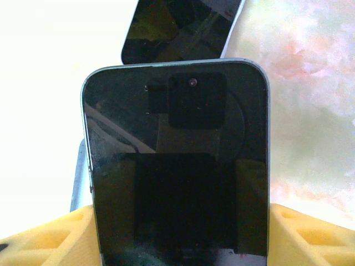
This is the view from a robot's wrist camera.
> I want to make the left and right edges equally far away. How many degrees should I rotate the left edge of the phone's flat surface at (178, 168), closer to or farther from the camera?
turn it 1° closer to the camera
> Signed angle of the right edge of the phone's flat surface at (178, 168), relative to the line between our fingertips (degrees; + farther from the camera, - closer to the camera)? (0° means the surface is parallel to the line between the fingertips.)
0
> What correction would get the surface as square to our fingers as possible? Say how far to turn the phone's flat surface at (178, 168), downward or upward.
turn it 22° down
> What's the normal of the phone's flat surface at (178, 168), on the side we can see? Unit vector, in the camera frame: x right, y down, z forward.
[-0.02, 0.05, -1.00]
